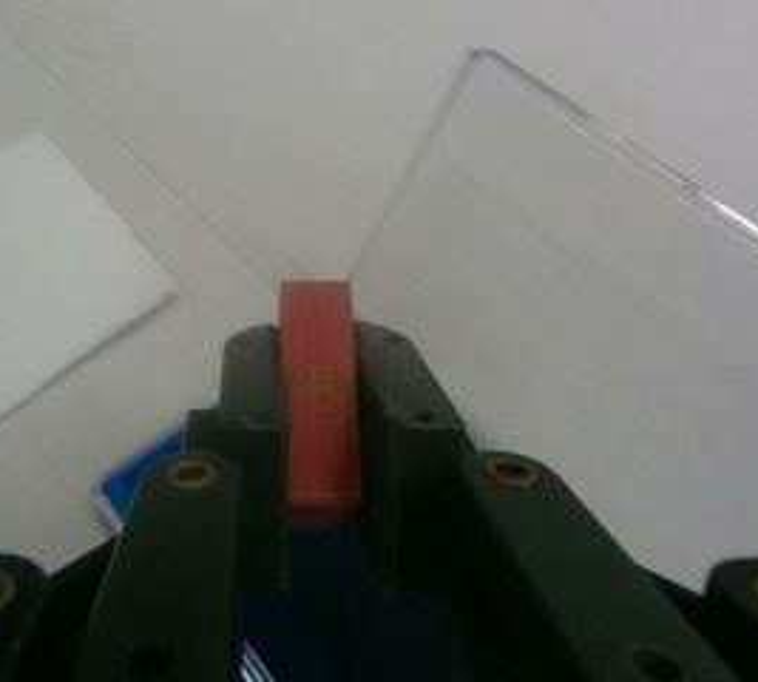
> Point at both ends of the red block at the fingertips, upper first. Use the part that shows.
(x=312, y=281) and (x=330, y=527)
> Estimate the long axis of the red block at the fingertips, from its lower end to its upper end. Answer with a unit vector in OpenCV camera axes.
(-0.11, -0.90, 0.43)
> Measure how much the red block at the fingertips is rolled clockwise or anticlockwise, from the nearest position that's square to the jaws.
2 deg anticlockwise
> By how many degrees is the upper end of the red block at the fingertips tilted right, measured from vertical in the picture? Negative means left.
-4
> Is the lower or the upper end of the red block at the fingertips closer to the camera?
lower
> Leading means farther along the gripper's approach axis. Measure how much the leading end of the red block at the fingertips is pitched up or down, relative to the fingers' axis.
46 deg up
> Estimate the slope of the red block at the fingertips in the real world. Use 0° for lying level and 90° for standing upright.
3 deg
